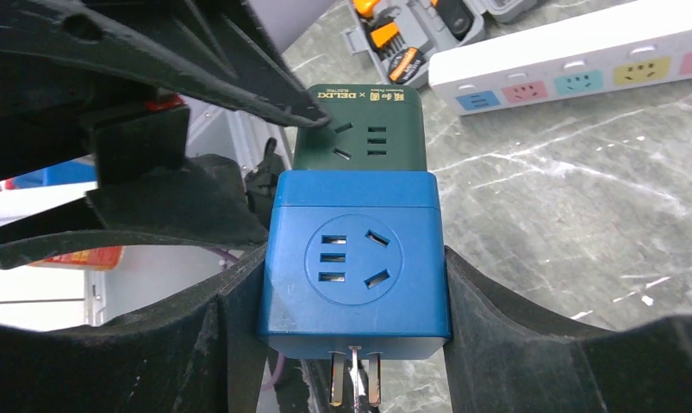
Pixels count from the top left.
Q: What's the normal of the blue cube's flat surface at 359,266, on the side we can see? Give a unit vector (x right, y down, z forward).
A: x=-0.07, y=-0.44, z=-0.90
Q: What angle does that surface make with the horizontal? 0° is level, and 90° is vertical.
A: 33°
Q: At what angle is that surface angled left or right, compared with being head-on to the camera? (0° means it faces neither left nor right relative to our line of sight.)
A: 2° left
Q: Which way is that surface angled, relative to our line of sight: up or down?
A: Up
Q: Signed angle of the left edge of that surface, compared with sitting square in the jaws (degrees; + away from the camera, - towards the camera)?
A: 0
